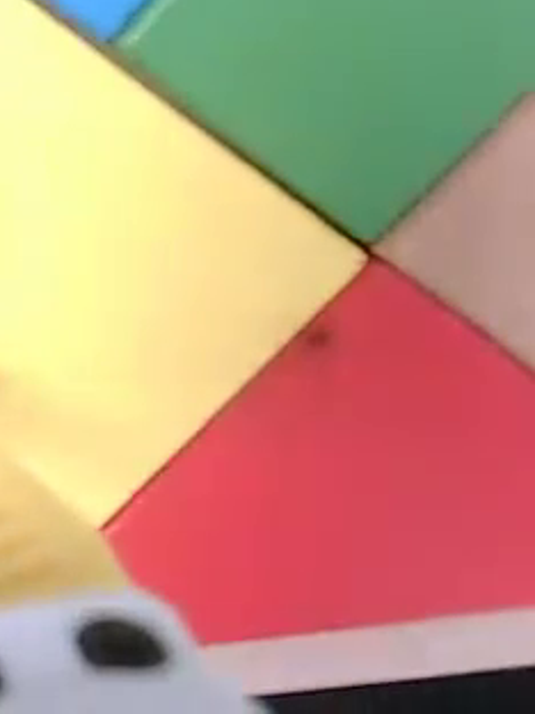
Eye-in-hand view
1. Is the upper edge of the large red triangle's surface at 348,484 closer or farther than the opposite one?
closer
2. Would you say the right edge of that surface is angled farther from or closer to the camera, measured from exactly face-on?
farther from the camera
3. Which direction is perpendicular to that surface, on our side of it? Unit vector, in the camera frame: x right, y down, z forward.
(0.40, 0.44, -0.80)
